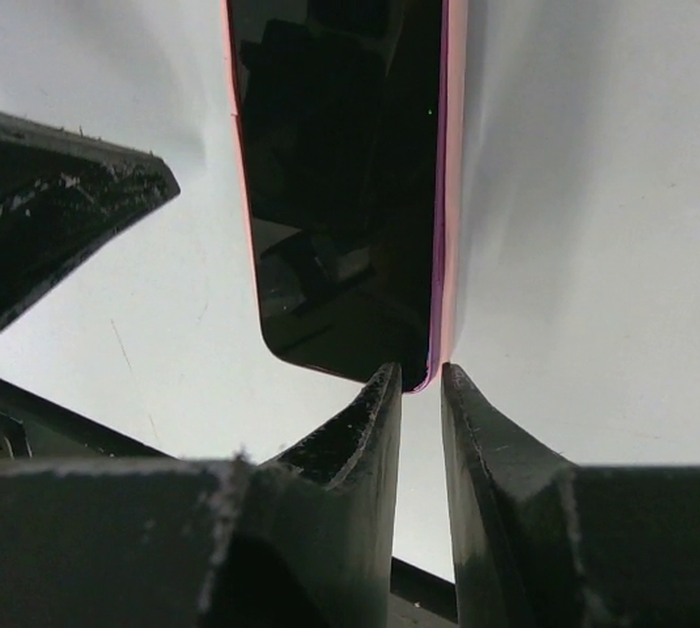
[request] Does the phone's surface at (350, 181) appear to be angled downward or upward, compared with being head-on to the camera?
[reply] Down
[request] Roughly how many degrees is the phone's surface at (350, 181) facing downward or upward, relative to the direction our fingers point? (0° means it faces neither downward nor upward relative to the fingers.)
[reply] 26° up
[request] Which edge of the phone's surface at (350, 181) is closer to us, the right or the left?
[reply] Right
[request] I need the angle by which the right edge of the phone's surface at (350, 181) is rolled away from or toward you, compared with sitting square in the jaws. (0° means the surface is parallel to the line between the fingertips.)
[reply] 19° toward
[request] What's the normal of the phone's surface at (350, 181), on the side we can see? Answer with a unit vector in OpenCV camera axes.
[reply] (-0.44, 0.42, -0.80)
